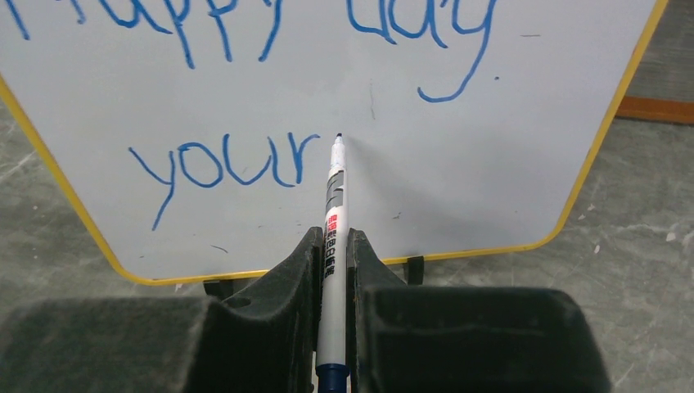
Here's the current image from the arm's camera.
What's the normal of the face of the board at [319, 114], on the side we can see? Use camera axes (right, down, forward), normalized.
[0.08, 0.61, -0.79]

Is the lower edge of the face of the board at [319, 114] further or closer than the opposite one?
Further.

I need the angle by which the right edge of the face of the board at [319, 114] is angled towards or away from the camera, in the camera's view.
Away from the camera by 1 degree.

